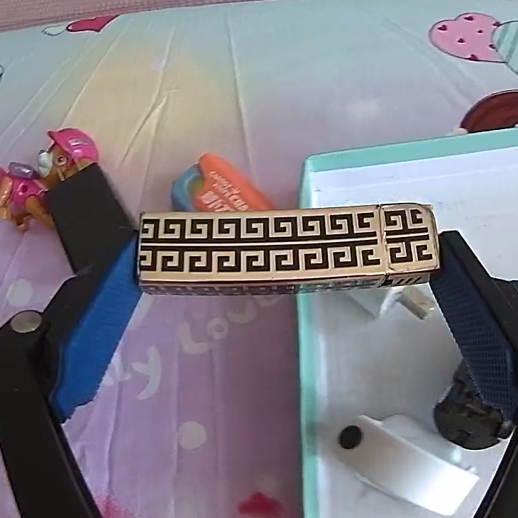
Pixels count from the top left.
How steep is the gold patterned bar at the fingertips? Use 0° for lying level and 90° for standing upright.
6 degrees

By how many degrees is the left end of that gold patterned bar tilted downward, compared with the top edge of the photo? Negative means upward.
5

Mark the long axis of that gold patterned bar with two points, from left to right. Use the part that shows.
(137, 259) and (437, 235)

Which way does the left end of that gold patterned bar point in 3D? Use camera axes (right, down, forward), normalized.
[-1.00, 0.07, 0.06]

